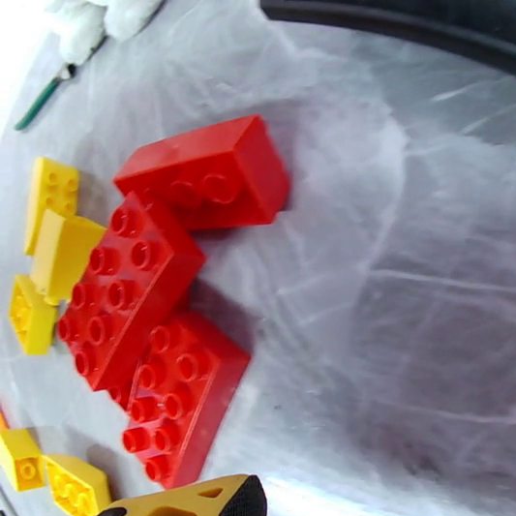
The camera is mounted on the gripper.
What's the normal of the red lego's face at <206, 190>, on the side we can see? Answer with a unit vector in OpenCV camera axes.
x=-0.36, y=0.76, z=-0.54
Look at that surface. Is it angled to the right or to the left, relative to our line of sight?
Left.
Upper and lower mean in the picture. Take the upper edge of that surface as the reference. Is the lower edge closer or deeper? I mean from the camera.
Deeper.
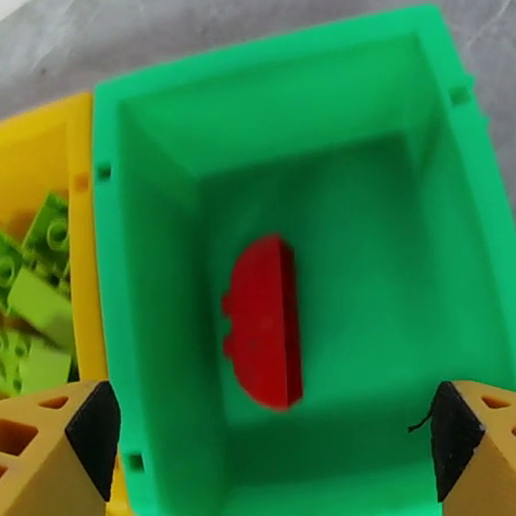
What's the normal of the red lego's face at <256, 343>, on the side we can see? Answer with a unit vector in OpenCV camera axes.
x=-0.38, y=-0.15, z=-0.91
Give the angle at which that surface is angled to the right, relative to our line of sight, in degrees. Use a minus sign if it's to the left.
-22
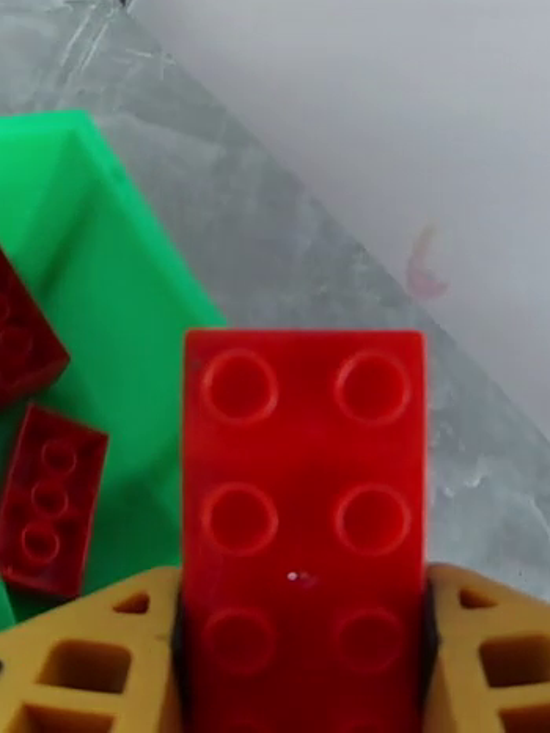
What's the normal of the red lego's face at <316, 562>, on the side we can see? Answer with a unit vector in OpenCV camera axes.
x=-0.07, y=-0.07, z=-1.00
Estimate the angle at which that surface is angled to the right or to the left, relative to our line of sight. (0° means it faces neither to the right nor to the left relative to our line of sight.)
0 deg.
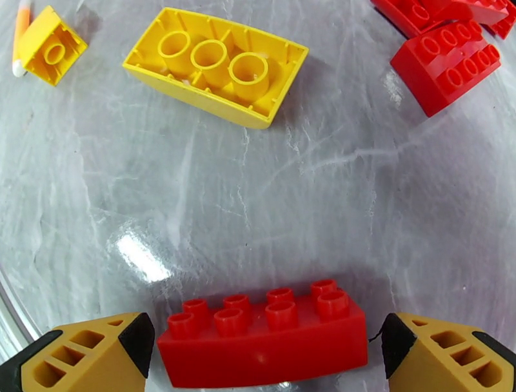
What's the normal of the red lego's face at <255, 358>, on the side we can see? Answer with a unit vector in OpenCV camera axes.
x=-0.04, y=-0.08, z=-1.00
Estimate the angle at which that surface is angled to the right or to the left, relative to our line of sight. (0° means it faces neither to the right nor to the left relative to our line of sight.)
Left by 3 deg.
